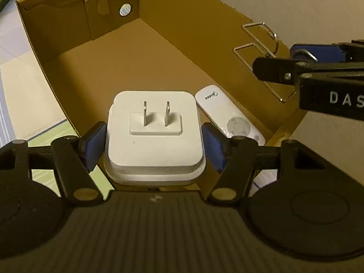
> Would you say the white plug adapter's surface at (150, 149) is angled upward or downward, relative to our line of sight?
Upward
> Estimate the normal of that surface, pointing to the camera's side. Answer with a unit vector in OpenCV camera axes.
x=0.09, y=-0.54, z=-0.83
